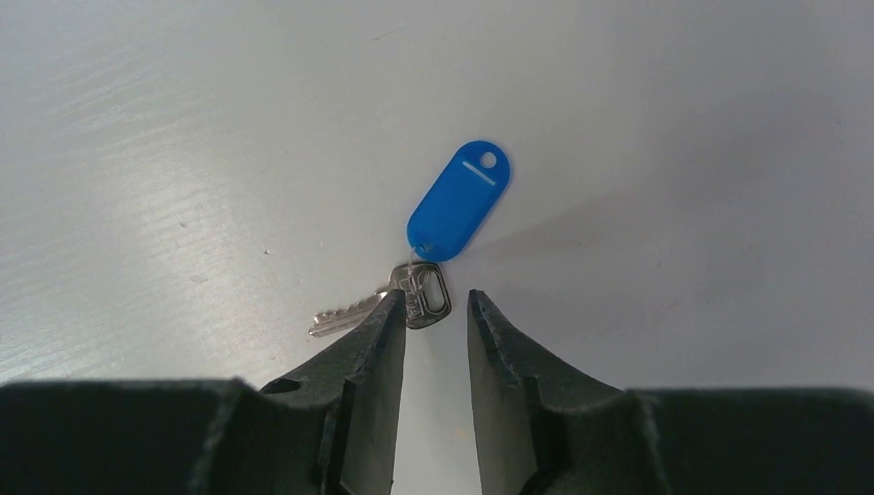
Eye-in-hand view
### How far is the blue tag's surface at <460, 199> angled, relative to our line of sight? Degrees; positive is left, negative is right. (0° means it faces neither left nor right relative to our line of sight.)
-6

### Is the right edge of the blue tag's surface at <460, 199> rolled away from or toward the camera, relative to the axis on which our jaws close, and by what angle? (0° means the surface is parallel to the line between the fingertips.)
3° away

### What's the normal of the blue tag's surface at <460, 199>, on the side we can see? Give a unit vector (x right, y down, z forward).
[0.05, 0.03, -1.00]

